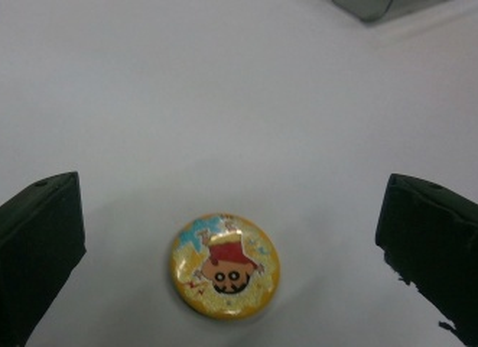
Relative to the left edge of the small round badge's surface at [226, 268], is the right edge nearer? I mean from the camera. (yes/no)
No.

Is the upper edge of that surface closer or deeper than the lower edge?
Deeper.

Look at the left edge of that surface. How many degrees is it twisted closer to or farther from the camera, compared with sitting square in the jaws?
Closer by 6°.

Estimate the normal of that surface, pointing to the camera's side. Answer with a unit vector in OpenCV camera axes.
x=0.20, y=-0.61, z=-0.77

